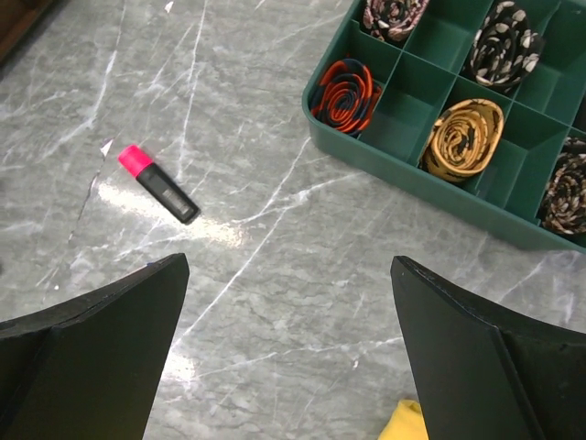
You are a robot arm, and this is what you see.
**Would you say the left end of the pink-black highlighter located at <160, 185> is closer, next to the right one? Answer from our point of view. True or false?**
False.

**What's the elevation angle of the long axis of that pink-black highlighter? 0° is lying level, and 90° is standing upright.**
3 degrees.

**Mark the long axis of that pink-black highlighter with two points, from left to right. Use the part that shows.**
<123, 149> and <193, 218>

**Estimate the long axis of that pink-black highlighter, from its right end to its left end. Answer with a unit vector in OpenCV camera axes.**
[-0.72, -0.69, 0.08]

